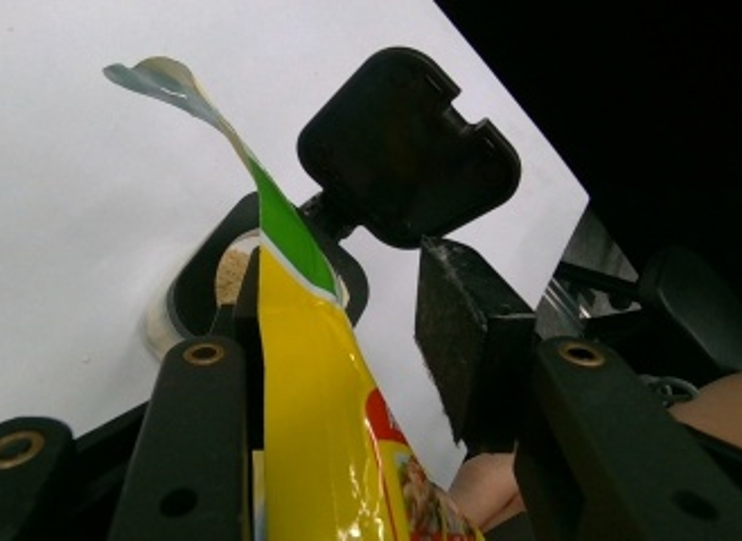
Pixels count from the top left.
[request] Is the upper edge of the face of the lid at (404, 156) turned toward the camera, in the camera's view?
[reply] Yes.
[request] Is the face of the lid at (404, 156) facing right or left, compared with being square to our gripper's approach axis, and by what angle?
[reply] Left by 26 degrees.
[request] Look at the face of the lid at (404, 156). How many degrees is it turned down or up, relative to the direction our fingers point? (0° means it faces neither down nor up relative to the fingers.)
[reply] Down by 28 degrees.
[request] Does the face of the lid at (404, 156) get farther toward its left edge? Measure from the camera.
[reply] Yes.
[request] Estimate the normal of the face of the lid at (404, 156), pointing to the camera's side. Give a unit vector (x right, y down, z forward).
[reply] (-0.32, 0.65, -0.69)
